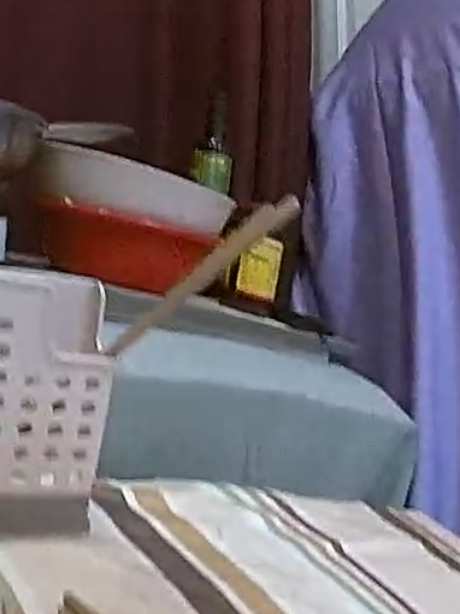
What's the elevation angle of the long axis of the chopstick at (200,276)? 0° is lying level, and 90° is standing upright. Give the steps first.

Ends: right (293,196); left (105,359)
Axis, left to right (right, down, forward): [0.76, -0.64, -0.11]
Up: [0.20, -0.98, -0.04]
Result: 52°

